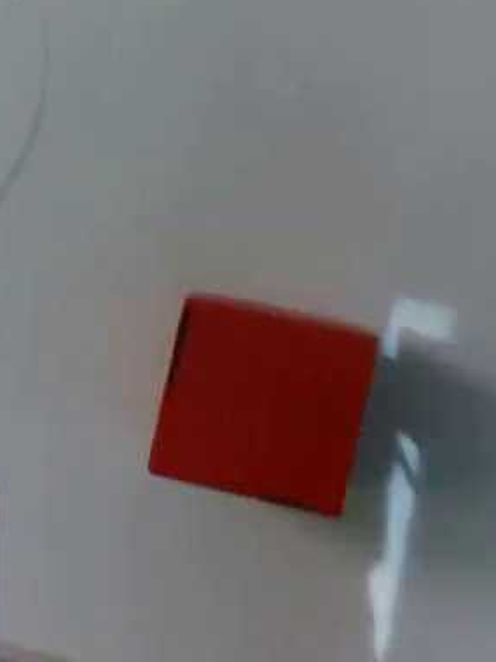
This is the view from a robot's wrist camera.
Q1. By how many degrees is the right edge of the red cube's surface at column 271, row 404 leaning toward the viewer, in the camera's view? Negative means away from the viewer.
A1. 0

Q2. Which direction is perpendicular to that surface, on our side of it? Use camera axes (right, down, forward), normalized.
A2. x=-0.03, y=-0.06, z=-1.00

